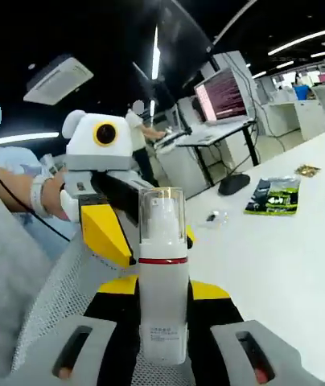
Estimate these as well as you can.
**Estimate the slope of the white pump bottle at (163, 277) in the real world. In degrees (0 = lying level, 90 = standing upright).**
52 degrees

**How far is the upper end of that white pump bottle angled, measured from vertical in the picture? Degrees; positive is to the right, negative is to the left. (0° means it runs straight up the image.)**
-1

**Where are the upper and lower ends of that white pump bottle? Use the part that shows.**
(161, 187) and (164, 365)

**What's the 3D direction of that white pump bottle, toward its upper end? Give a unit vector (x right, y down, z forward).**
(-0.02, -0.99, 0.17)

